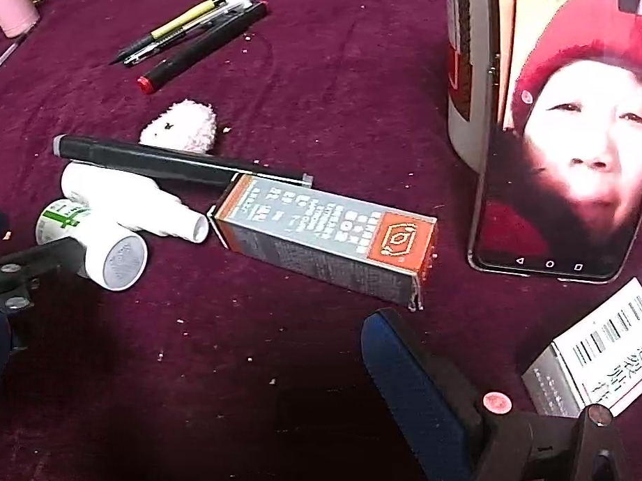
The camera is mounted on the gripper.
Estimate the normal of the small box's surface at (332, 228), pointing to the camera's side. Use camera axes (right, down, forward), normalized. x=-0.14, y=-0.54, z=-0.83
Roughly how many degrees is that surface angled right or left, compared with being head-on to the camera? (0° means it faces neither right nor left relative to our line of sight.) 9° left
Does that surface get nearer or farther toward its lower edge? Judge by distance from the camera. nearer
